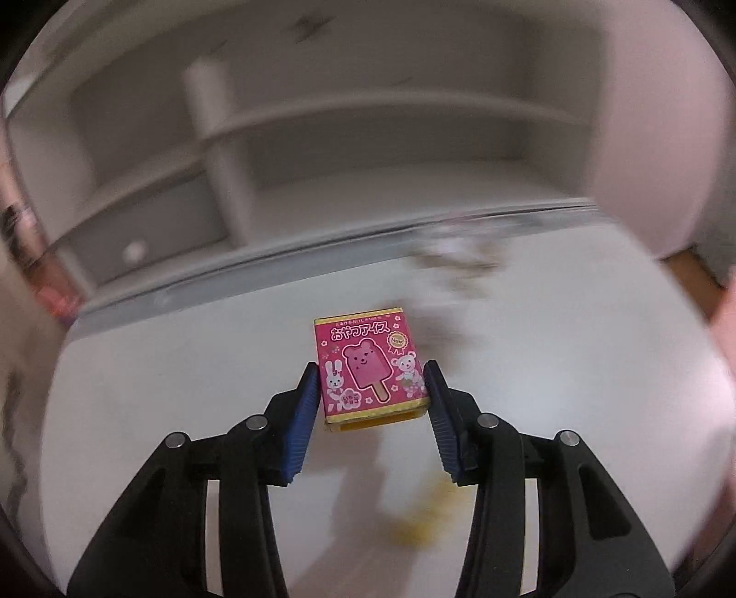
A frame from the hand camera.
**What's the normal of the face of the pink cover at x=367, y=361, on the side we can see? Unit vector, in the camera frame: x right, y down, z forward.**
x=0.00, y=-0.61, z=-0.79

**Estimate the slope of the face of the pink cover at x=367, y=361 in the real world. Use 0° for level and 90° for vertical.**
5 deg

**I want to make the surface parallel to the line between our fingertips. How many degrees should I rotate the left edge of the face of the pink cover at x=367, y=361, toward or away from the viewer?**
0 deg

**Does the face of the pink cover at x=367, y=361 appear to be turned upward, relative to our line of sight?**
yes

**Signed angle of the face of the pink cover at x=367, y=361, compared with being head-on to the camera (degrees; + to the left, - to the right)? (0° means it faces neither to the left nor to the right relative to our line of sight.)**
0

